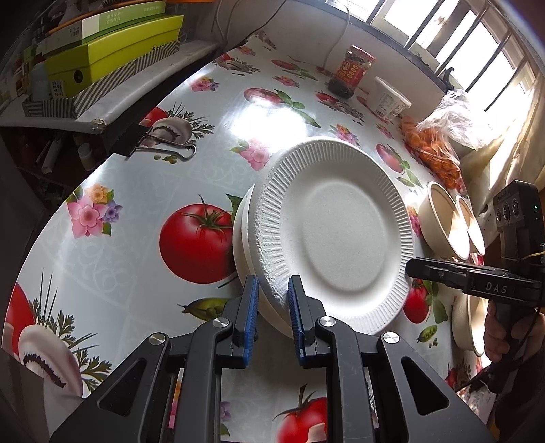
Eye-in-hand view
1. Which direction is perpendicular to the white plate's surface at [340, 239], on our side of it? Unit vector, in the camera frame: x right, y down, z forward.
(0.37, -0.30, -0.88)
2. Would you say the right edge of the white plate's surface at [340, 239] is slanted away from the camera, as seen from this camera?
yep
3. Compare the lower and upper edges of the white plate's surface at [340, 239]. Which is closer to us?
the lower edge
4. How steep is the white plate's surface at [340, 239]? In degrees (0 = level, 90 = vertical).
11 deg
